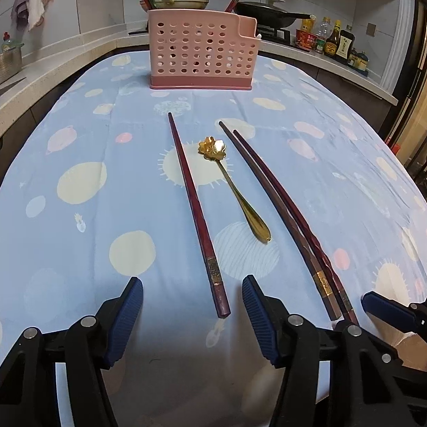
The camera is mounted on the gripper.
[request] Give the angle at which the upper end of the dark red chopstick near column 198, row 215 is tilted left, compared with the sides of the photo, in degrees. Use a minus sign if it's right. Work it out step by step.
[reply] Ends: upper column 168, row 112; lower column 225, row 317
Result: 16
